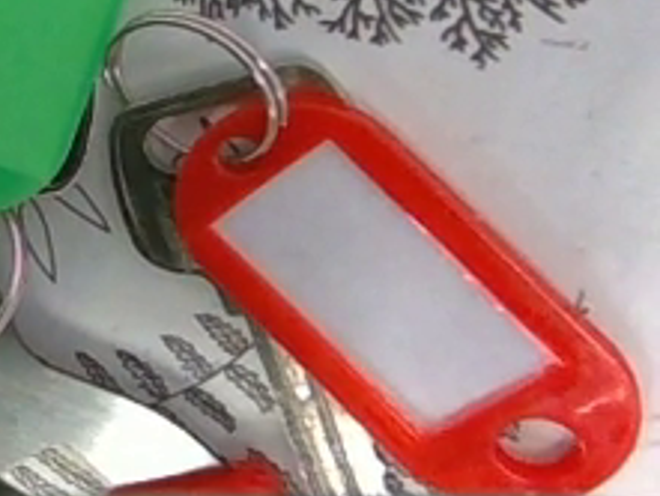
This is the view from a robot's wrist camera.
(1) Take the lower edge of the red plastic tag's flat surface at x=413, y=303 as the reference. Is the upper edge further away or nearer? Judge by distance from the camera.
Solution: Nearer
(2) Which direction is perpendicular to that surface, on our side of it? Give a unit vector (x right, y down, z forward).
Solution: x=-0.02, y=0.39, z=-0.92
